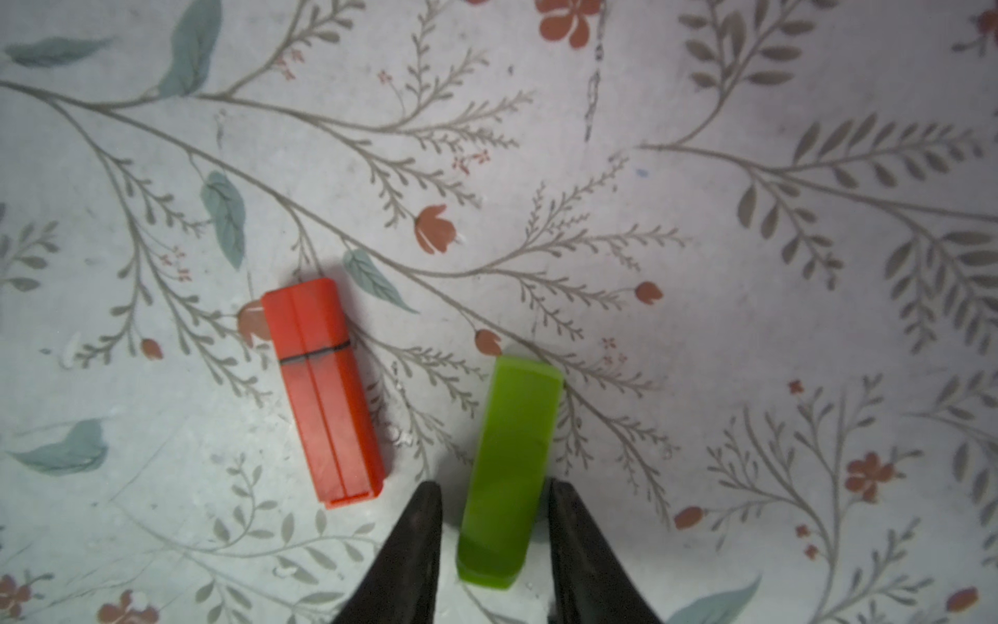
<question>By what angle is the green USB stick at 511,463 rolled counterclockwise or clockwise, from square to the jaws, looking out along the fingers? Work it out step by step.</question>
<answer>Ends: upper 532,360; lower 486,589
Axis, lower to upper (right, down, forward): x=0.20, y=-0.98, z=-0.10
Fingers: x=0.00, y=-0.46, z=0.89
Result: 12 degrees CW</answer>
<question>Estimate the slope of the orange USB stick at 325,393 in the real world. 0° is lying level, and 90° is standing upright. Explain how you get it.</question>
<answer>Ends: lower 357,506; upper 294,284
Axis, upper to lower (right, down, forward): x=0.24, y=0.96, z=0.12
Up: x=0.01, y=0.12, z=-0.99
Result: 0 degrees</answer>
